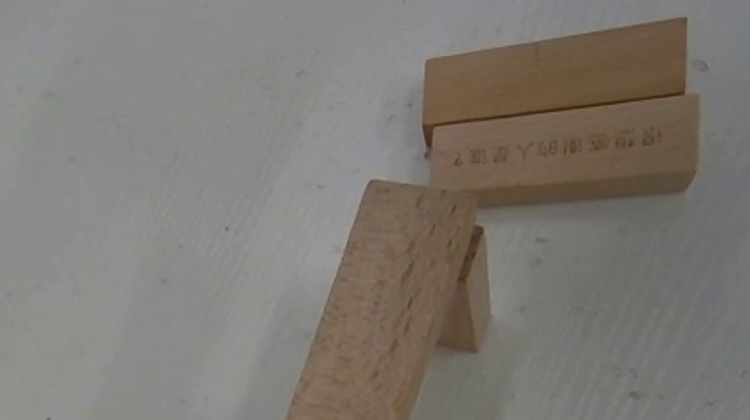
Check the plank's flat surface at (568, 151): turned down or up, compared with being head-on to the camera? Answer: up
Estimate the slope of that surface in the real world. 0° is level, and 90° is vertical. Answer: 1°
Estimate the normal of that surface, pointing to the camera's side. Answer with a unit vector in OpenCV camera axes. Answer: x=-0.18, y=-0.39, z=-0.90
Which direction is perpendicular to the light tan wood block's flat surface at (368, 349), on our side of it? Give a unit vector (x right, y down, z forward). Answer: x=-0.18, y=-0.40, z=-0.90
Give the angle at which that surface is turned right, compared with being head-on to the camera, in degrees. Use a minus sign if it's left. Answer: -10
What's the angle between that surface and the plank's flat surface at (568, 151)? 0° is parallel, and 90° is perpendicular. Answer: 1°
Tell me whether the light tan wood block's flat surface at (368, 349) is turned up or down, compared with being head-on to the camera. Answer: up
